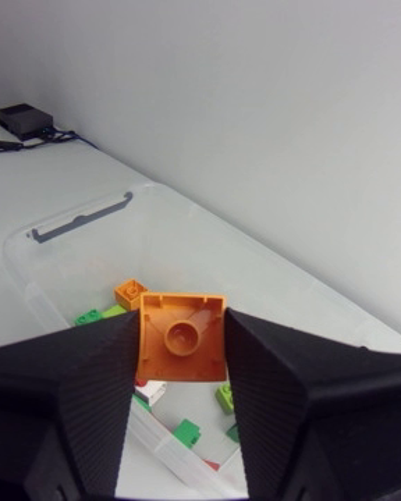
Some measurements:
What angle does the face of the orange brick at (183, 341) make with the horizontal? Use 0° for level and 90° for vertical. 37 deg
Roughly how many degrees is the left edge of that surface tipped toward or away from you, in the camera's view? 0 deg
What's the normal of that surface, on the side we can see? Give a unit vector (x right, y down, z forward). (0.05, -0.22, -0.97)
